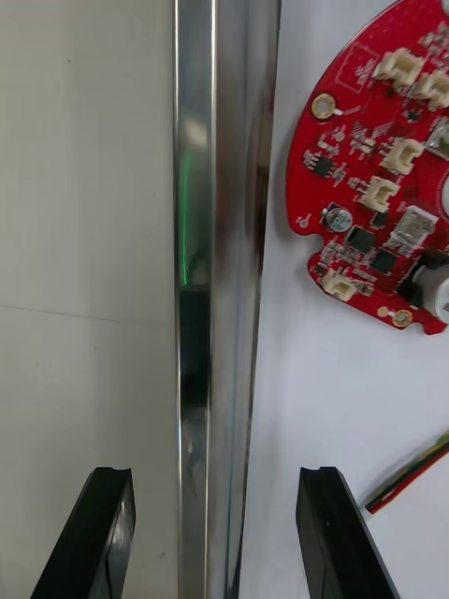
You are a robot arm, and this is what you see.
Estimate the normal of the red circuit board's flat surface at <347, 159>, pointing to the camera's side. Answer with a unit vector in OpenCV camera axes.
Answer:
[-0.05, 0.38, -0.92]
